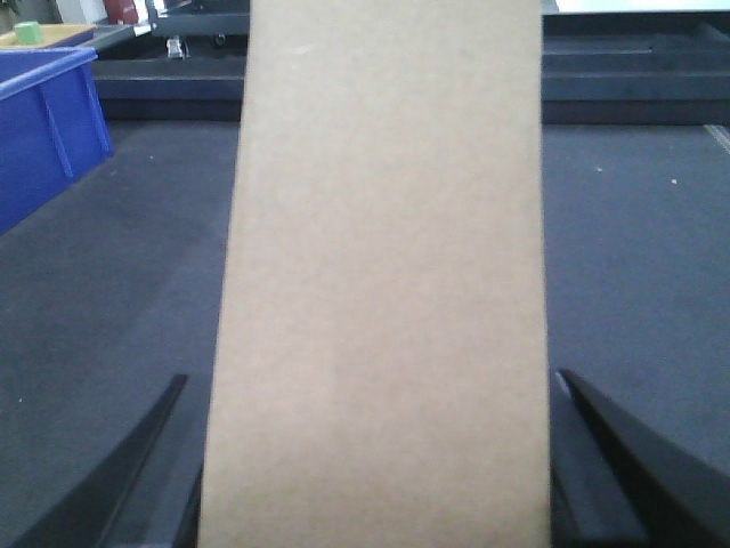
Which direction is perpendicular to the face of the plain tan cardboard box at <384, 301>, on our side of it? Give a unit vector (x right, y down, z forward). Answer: [-0.03, -0.13, -0.99]
